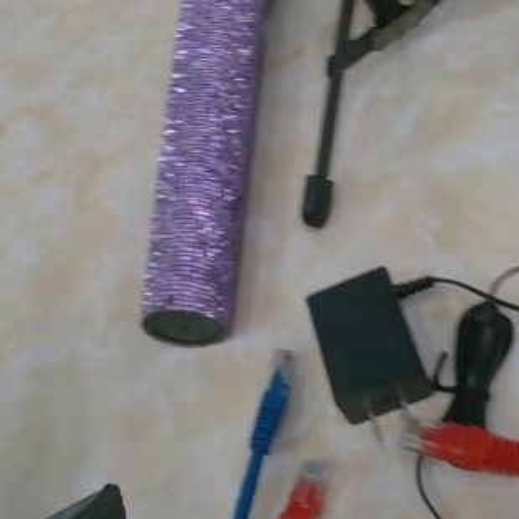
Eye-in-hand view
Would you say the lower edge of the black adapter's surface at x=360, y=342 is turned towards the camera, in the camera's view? Yep.
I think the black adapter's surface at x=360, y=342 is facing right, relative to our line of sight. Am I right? Nope.
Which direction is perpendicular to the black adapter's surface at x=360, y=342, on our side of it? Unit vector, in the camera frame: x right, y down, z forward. (-0.36, -0.53, -0.77)
